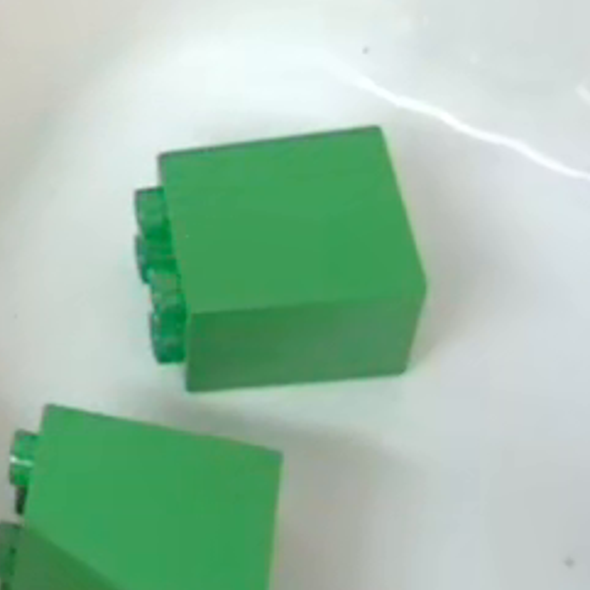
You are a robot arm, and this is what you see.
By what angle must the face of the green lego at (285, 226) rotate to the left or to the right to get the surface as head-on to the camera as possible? turn it 4° to the left
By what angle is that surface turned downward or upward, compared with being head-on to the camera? 27° upward
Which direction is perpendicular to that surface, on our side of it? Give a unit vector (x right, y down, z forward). [0.07, -0.43, -0.90]
